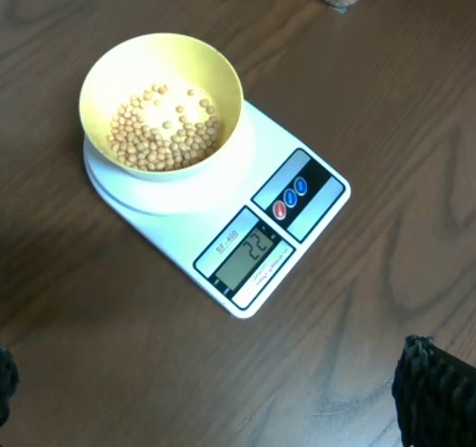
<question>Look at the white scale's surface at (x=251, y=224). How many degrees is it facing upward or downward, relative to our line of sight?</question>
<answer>Up by 15°</answer>
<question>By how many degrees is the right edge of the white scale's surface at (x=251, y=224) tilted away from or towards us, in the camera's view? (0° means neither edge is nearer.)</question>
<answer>Away by 12°</answer>
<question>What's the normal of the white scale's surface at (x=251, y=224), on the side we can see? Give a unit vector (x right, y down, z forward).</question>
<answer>[0.16, -0.26, -0.95]</answer>
